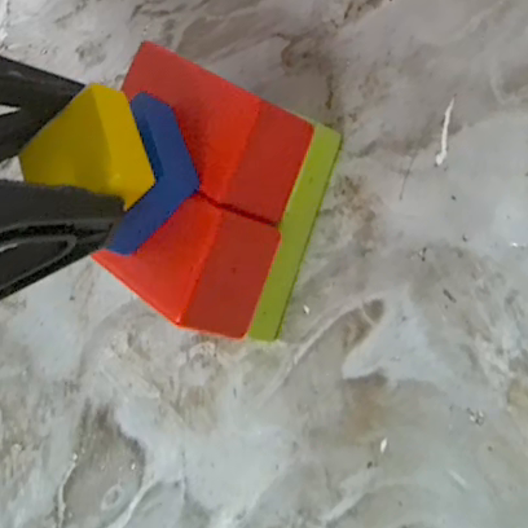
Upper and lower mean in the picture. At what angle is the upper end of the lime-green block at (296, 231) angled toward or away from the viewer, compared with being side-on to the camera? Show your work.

Ends: upper (329, 127); lower (260, 343)
Axis, lower to upper (right, down, forward): [0.35, -0.93, -0.13]
Result: 5 degrees toward.

